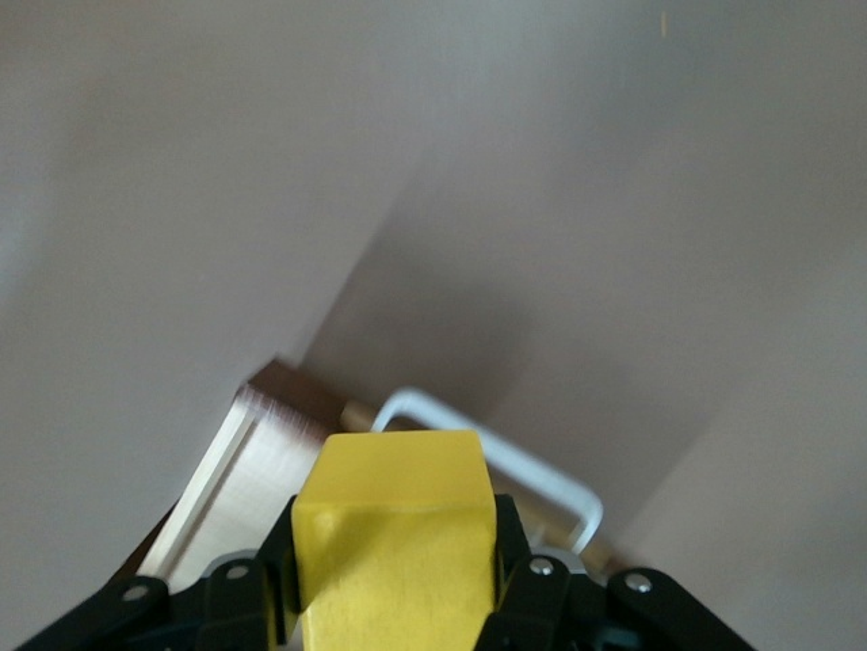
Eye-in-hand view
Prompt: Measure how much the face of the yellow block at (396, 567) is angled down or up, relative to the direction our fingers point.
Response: Down by 4 degrees.

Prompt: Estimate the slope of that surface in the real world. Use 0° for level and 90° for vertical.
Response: 5 degrees.

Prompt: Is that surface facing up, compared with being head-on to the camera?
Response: No.

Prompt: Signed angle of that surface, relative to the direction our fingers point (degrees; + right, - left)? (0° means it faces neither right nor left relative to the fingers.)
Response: 2

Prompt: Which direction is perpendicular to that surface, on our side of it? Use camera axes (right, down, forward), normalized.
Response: [0.03, 0.17, -0.98]

